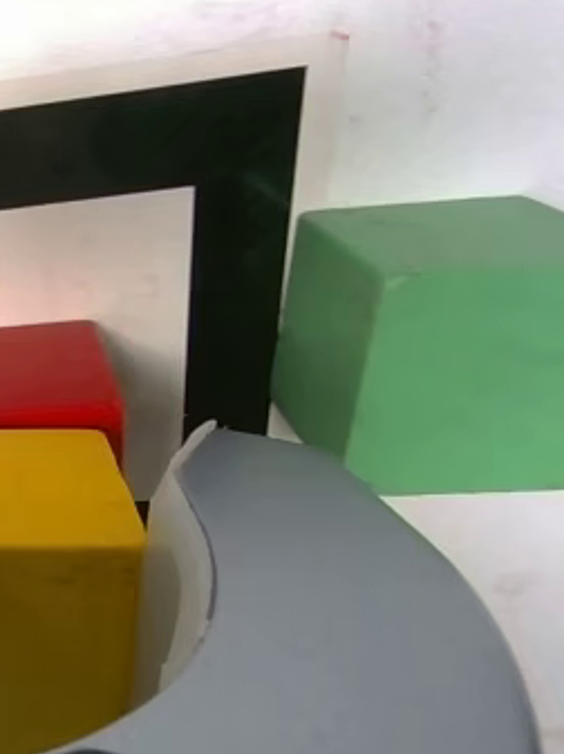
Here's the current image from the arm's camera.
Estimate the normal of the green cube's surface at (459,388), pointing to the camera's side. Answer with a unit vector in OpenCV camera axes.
(0.28, 0.39, -0.88)
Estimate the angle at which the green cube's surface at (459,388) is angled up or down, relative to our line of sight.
26° down
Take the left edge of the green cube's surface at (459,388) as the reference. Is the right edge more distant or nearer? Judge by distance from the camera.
more distant
